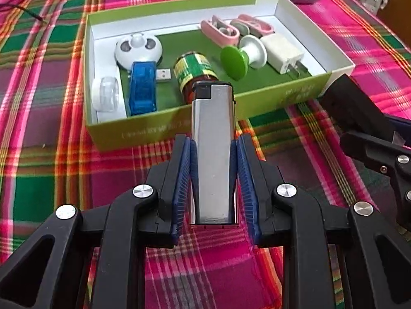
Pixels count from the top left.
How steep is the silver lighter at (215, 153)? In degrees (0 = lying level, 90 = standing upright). 12°.
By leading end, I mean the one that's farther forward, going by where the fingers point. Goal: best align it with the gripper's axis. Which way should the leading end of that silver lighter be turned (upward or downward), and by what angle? Turn it 41° down.
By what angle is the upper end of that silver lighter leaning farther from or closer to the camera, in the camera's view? 18° farther.
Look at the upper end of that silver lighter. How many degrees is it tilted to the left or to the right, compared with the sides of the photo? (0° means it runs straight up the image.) 0°.
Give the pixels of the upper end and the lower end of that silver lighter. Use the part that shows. (215, 80) and (214, 225)
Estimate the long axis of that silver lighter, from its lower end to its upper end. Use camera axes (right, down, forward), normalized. (0.02, -0.96, 0.28)
